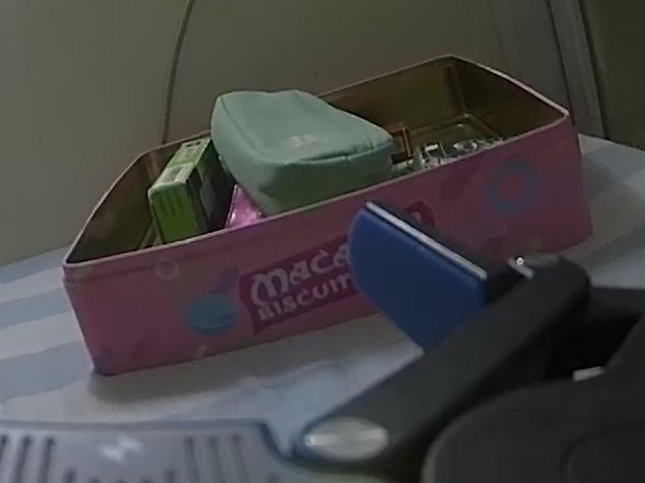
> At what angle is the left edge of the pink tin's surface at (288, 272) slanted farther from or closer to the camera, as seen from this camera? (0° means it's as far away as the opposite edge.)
1° closer to the camera
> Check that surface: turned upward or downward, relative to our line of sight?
downward
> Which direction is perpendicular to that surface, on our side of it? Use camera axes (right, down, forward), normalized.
[0.07, 0.35, -0.93]
